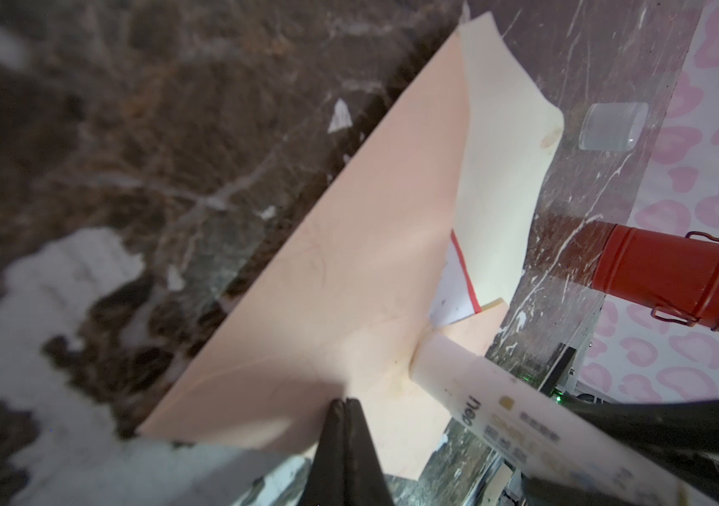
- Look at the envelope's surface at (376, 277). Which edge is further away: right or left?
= Right
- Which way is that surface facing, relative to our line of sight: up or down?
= Down
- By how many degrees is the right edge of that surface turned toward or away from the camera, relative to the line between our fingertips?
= 38 degrees away
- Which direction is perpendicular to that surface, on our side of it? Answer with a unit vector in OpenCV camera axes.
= x=0.66, y=0.30, z=-0.69
